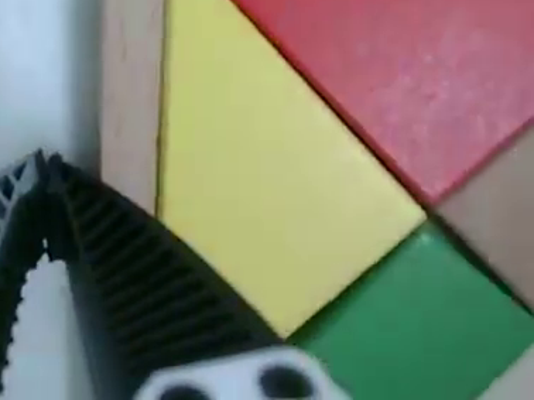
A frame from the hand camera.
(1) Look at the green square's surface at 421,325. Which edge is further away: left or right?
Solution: right
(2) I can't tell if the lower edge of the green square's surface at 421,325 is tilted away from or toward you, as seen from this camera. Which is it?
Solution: away
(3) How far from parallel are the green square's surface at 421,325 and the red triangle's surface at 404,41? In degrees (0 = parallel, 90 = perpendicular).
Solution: 9°
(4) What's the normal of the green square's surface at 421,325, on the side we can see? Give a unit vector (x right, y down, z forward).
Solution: x=0.31, y=0.34, z=-0.89
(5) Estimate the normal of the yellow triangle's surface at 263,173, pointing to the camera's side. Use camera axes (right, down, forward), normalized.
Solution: x=0.36, y=0.45, z=-0.82
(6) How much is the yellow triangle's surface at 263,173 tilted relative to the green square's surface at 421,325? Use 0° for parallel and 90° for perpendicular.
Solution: 8°
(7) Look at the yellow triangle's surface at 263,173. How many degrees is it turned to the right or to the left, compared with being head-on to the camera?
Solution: 23° right
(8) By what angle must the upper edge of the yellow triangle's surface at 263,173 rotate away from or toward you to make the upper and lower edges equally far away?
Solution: turn it 27° away from me
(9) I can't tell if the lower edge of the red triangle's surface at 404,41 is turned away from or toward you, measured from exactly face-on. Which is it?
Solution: away
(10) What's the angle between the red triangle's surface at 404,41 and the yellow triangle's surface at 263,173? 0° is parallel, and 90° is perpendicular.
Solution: 4°
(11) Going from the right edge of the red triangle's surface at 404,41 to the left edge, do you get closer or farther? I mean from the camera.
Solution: closer
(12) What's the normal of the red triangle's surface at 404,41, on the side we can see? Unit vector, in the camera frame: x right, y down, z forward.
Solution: x=0.31, y=0.48, z=-0.82
